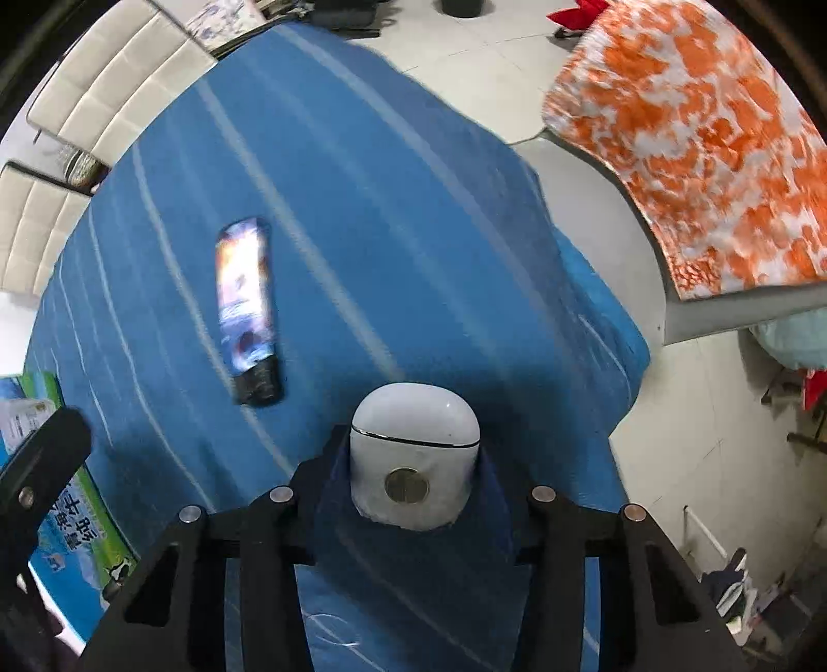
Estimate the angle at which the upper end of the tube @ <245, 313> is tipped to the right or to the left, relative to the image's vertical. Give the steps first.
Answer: Ends: upper <240, 219>; lower <259, 407>
Result: to the left by 6°
